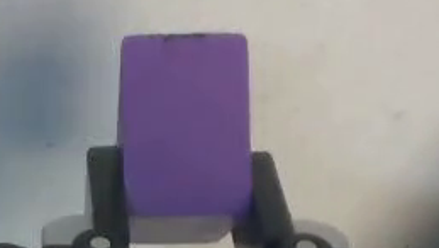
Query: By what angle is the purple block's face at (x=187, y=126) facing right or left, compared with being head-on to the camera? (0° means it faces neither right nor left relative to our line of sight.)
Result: 6 degrees right
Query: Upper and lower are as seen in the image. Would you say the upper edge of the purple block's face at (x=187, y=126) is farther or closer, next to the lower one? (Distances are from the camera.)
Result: farther
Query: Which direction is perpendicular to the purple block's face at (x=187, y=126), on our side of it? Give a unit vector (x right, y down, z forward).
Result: [0.12, -0.25, -0.96]
